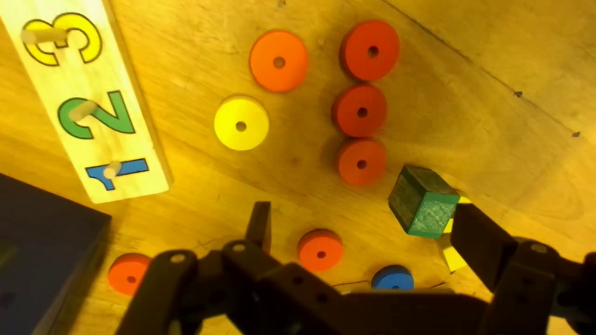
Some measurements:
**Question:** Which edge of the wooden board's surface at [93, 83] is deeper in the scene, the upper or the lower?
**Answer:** Lower.

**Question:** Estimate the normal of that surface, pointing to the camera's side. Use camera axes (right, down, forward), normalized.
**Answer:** [0.12, 0.44, -0.89]

